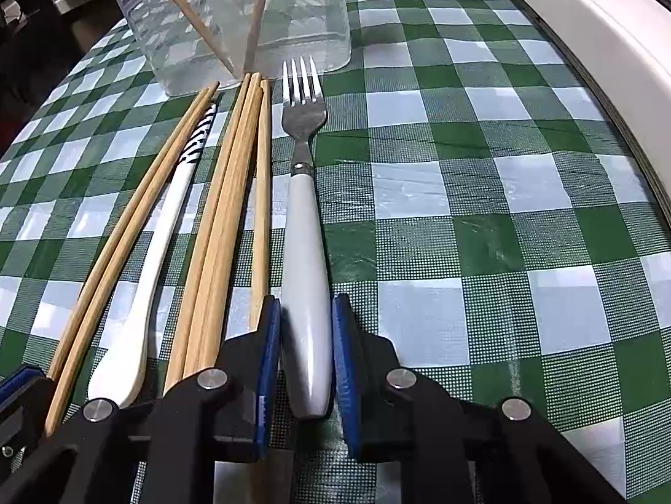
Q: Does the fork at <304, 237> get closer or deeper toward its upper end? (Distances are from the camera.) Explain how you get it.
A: Ends: upper <301, 57>; lower <307, 418>
Axis, lower to upper (right, down, forward): (-0.06, -0.80, 0.59)
Result: deeper
